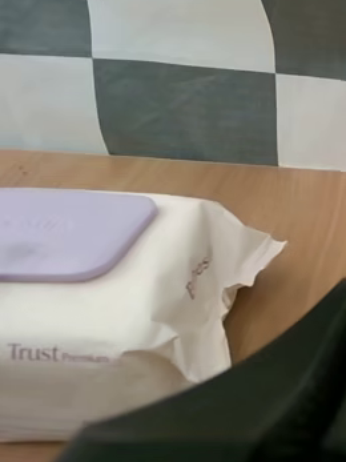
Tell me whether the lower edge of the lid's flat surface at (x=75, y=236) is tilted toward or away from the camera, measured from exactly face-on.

Toward

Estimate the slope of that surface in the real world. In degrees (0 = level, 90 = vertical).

21°

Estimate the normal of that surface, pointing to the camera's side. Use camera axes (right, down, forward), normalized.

(-0.04, -0.59, -0.81)

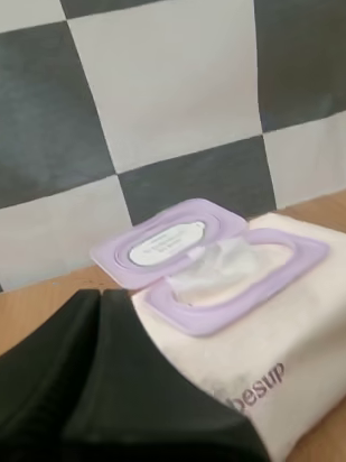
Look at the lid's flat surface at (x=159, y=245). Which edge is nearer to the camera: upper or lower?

Lower

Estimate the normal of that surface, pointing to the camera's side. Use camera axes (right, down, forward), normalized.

(-0.19, -0.82, -0.54)

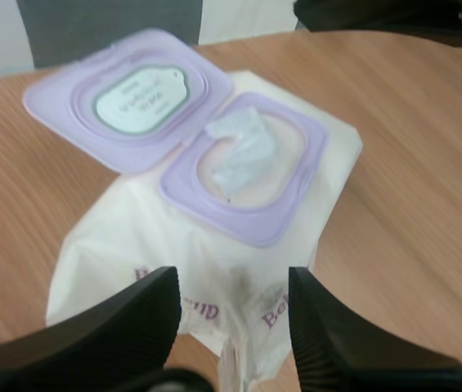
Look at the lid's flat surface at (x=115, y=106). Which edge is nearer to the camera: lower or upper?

Lower

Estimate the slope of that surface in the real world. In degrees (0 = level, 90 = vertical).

4°

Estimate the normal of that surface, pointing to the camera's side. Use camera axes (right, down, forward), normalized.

(0.30, -0.49, -0.82)

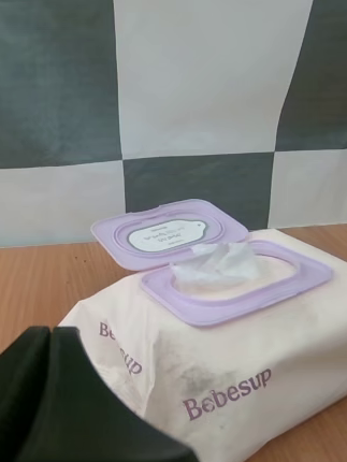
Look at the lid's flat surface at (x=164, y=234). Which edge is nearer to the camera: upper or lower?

Lower

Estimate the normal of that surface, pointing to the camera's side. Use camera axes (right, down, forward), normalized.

(0.05, -0.84, -0.54)

